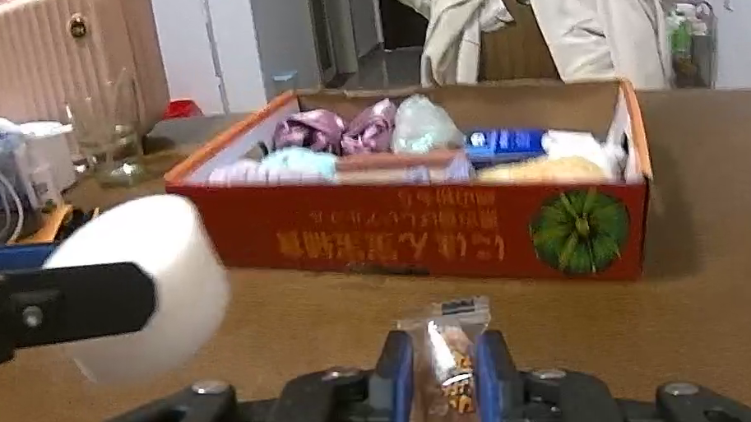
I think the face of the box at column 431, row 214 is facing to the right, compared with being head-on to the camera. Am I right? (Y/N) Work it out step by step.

Normal (right, down, forward): x=-0.31, y=0.49, z=-0.82
Result: N

